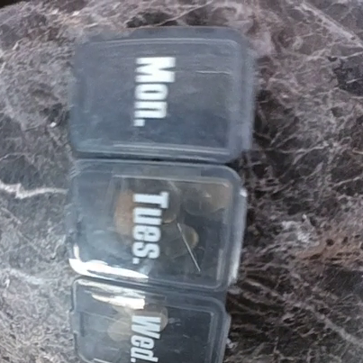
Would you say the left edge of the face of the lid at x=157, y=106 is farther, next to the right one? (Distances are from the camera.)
Yep.
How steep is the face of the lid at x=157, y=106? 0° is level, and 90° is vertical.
4°.
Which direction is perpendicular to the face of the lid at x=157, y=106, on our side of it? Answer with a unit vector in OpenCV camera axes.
[-0.23, 0.04, -0.97]
